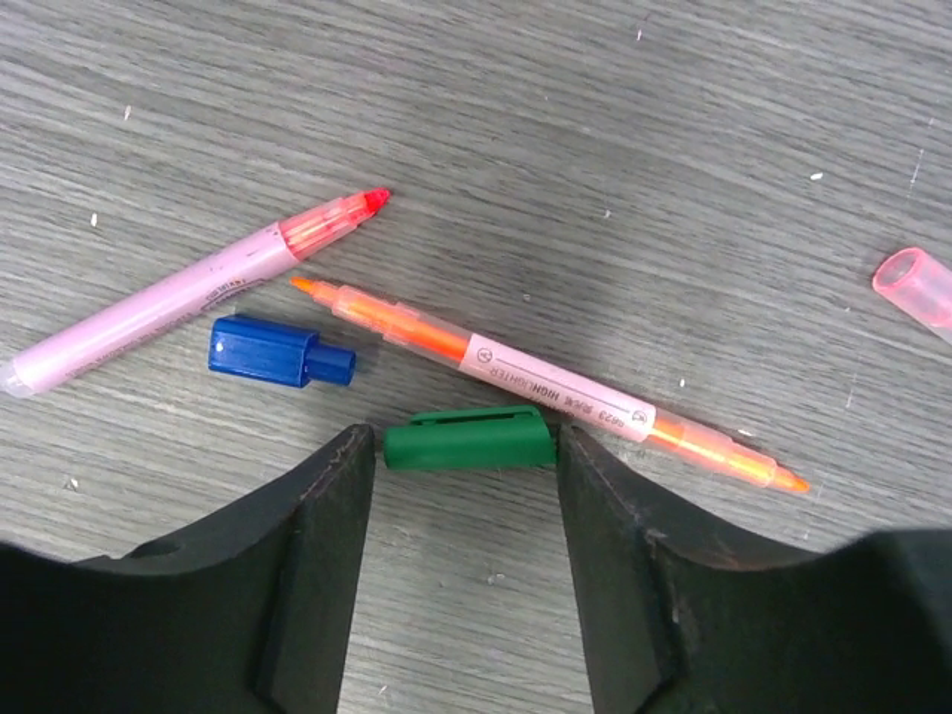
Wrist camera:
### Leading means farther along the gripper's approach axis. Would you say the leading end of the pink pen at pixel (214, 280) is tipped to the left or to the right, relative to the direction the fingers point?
to the right

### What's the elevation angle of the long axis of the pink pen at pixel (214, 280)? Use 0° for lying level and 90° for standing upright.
1 degree

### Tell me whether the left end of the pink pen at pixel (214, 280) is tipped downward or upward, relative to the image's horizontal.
downward

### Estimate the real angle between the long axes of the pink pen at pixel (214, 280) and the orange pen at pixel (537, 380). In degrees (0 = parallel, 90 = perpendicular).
48 degrees

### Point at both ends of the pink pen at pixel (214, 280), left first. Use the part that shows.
(3, 388) and (388, 192)

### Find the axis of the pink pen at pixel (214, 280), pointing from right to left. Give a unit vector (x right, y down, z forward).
[-0.90, 0.42, 0.07]

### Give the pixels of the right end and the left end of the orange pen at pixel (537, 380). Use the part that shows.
(807, 491) and (292, 279)

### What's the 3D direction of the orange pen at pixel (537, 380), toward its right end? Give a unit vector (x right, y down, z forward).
[0.92, 0.38, 0.06]

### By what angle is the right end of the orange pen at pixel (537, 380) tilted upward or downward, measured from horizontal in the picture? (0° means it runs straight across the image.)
22 degrees downward

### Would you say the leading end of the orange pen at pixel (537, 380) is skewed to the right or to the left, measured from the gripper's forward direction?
to the left

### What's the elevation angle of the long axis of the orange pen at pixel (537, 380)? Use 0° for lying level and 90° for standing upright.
0 degrees

